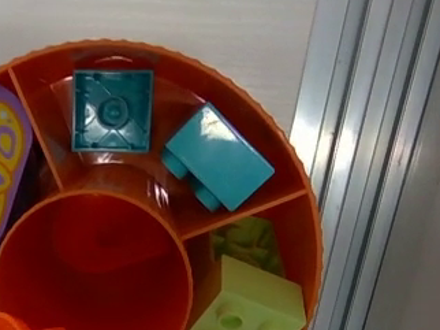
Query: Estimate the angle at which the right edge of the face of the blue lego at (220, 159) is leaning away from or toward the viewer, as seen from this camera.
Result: 11 deg away from the viewer.
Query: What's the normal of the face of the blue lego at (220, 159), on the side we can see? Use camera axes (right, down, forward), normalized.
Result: x=0.18, y=0.06, z=-0.98
